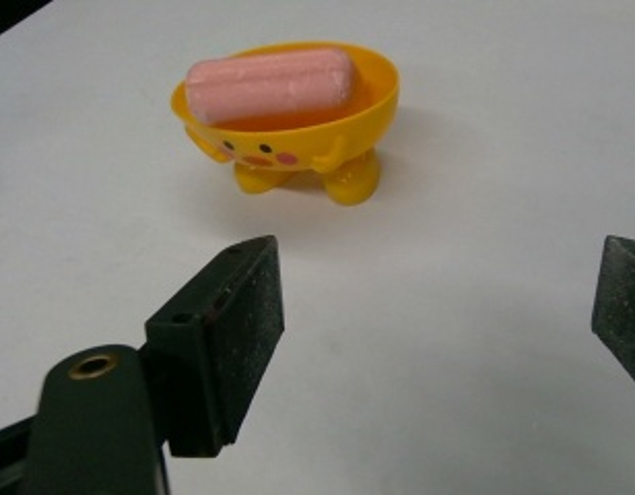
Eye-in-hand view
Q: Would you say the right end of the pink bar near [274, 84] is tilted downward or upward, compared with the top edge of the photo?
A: upward
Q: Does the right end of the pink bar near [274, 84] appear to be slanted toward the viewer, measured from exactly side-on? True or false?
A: true
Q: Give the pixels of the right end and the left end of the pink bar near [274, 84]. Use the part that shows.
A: [354, 72] and [187, 97]
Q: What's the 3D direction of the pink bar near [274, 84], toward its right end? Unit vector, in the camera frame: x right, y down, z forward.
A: (0.95, -0.10, -0.29)
